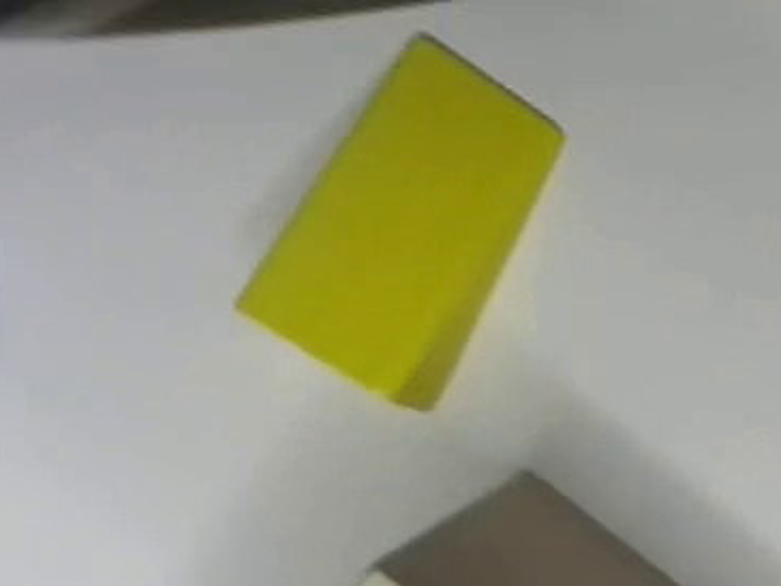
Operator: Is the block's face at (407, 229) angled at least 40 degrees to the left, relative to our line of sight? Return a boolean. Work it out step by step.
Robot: Normal (right, down, forward): [-0.33, -0.08, -0.94]
Result: false
